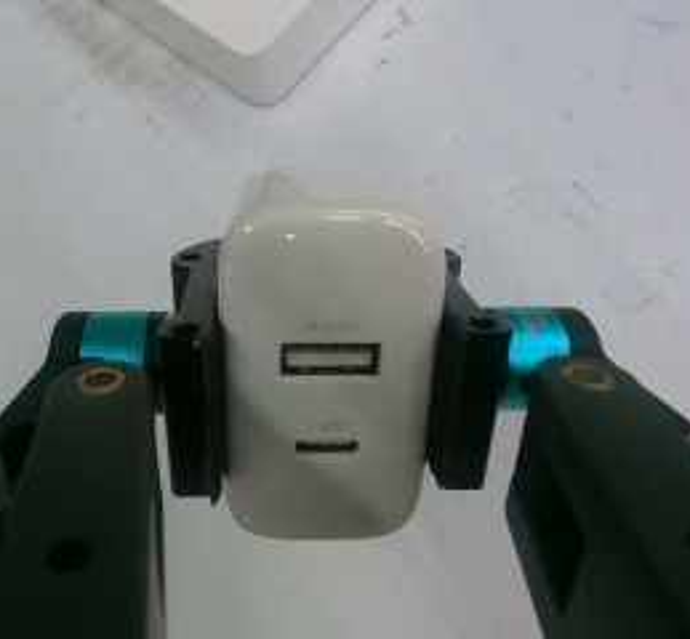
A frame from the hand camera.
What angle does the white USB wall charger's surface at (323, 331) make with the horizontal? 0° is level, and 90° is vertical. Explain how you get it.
Normal (right, down, forward): [0.08, 0.39, -0.92]
Up: [-0.04, -0.26, -0.96]
Result: 39°

